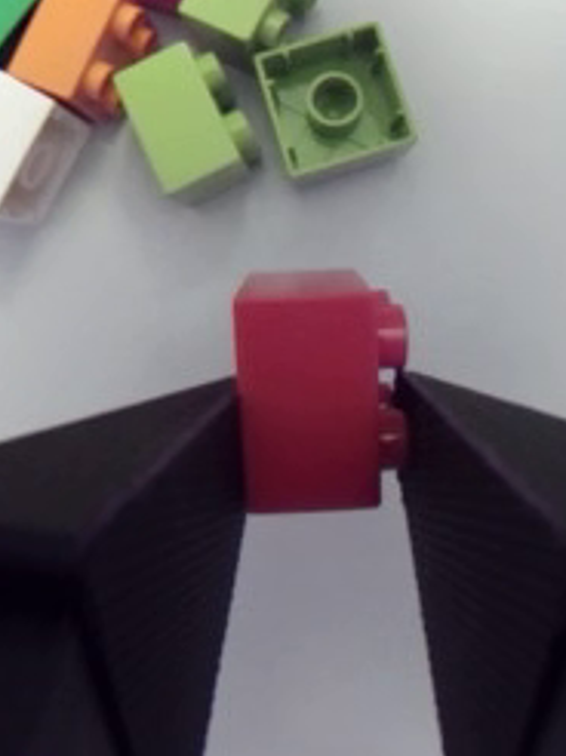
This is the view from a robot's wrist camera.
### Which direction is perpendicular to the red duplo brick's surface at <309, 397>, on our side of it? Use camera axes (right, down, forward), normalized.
(-0.04, 0.29, -0.96)

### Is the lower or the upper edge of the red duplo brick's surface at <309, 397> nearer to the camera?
the upper edge

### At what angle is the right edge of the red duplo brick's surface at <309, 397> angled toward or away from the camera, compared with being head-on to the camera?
0°

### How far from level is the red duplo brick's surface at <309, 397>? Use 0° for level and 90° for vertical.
8°

